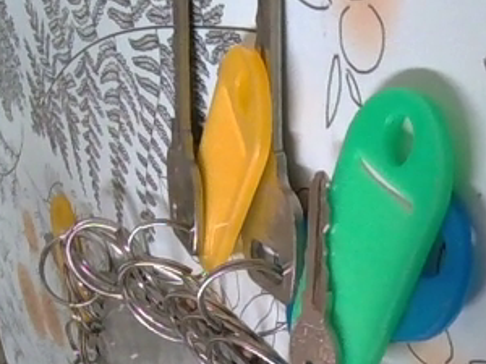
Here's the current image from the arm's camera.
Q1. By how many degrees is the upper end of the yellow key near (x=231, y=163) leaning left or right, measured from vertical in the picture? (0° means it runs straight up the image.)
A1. Right by 10 degrees

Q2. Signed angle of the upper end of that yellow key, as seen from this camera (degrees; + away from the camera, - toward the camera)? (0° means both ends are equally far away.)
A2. -27

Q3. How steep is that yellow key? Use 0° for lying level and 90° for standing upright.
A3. 4 degrees

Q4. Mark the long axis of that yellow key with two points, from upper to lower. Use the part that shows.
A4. (x=252, y=49) and (x=212, y=270)

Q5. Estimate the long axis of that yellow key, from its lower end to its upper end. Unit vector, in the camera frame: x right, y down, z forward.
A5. (0.19, -0.86, -0.47)

